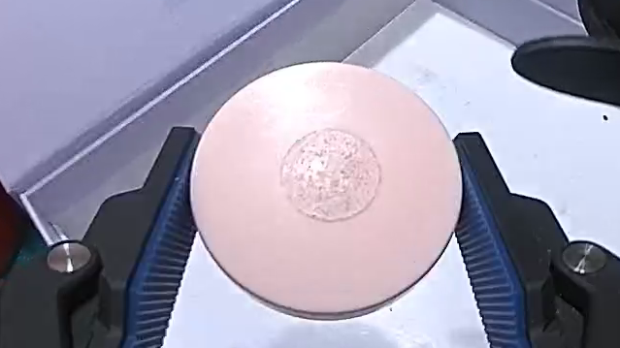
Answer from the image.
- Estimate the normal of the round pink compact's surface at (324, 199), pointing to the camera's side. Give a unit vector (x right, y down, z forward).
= [-0.01, -0.35, -0.94]
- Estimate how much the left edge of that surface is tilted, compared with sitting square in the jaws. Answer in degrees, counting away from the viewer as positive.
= 1
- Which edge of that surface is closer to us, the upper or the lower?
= lower
